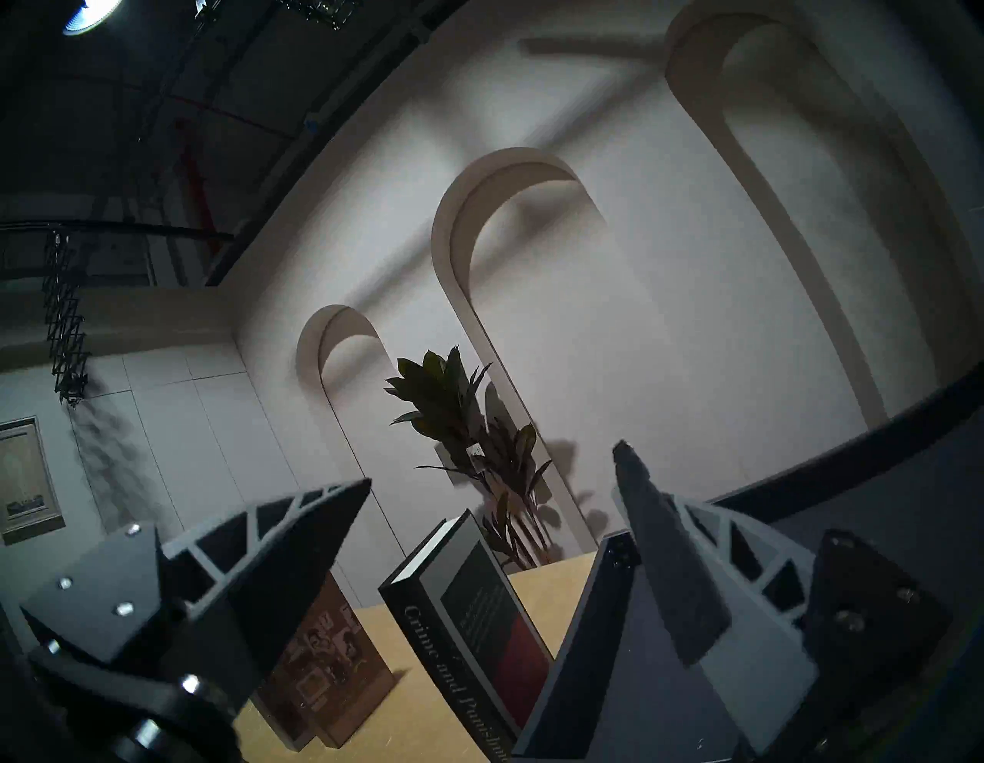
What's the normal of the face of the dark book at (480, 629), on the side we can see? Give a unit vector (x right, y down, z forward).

[0.84, -0.48, -0.23]

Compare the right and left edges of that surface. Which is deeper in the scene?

Right.

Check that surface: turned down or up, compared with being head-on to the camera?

Up.

